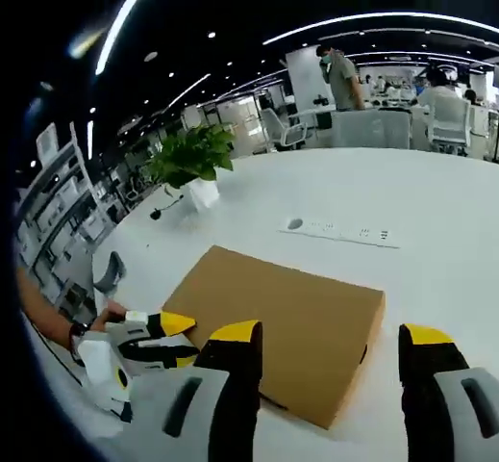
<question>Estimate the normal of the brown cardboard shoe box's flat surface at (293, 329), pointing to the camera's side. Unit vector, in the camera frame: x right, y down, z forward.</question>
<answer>x=-0.38, y=-0.75, z=-0.53</answer>
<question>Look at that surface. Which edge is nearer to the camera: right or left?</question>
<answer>right</answer>
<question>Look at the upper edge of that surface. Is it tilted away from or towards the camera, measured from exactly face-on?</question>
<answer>away</answer>
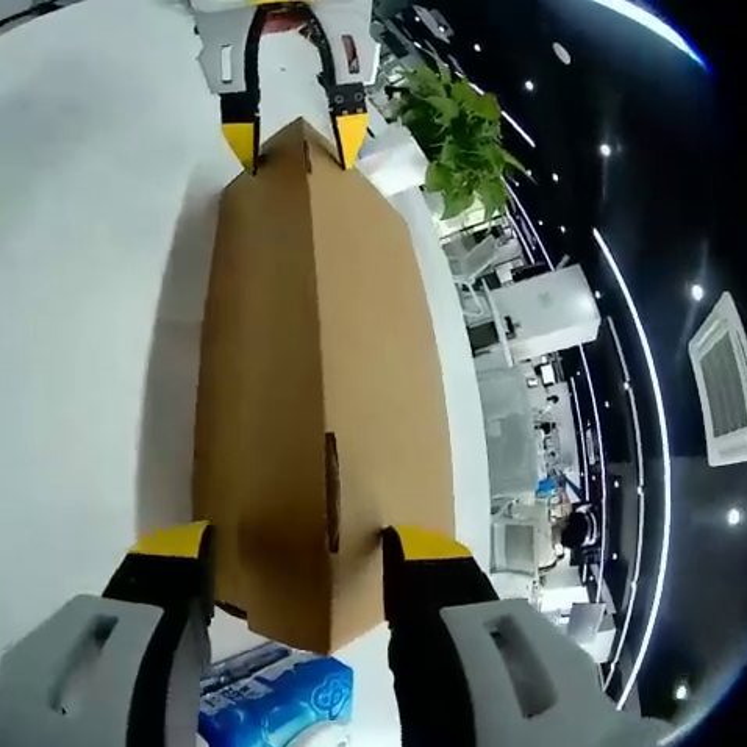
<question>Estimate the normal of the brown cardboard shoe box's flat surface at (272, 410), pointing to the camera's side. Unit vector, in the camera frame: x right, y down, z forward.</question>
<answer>x=-0.48, y=-0.25, z=-0.84</answer>
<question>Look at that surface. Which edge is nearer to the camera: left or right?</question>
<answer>right</answer>
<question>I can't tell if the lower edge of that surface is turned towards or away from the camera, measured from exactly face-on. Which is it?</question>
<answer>towards</answer>
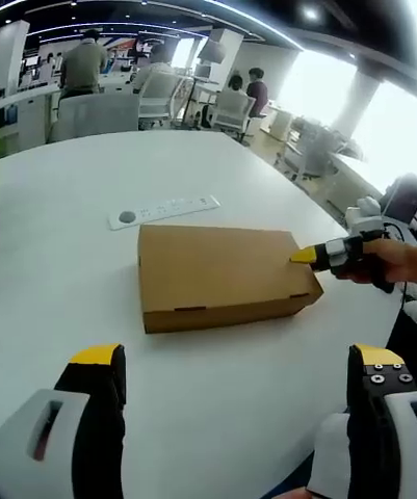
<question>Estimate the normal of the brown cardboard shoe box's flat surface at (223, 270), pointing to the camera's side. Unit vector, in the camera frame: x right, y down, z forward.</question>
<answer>x=0.23, y=-0.66, z=-0.72</answer>
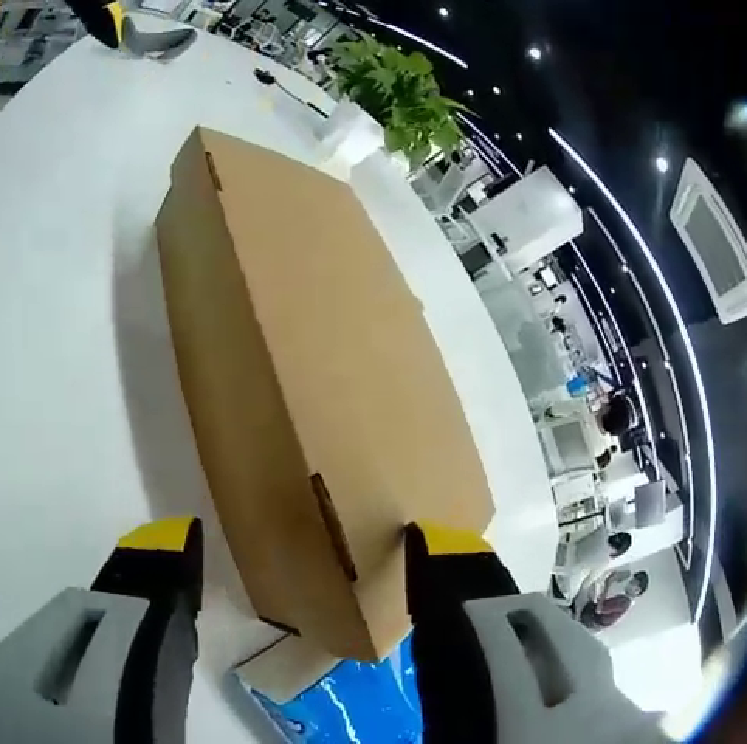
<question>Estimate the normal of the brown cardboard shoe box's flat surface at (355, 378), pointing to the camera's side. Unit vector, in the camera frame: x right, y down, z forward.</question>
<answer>x=0.72, y=-0.41, z=-0.56</answer>
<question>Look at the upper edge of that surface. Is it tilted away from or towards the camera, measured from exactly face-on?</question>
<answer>away</answer>
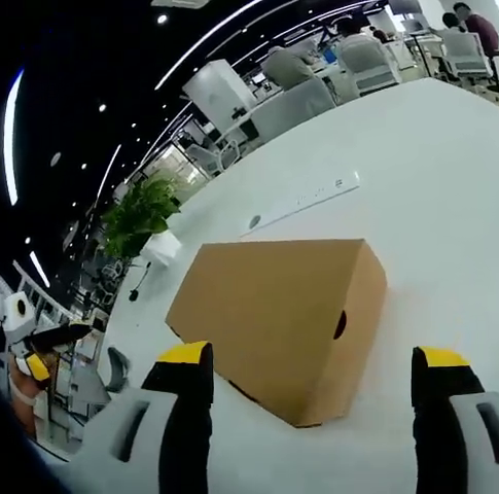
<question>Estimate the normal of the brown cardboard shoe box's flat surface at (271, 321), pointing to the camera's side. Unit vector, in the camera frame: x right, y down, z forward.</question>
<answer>x=-0.64, y=-0.56, z=-0.52</answer>
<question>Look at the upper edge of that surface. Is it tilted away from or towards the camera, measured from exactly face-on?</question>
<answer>away</answer>
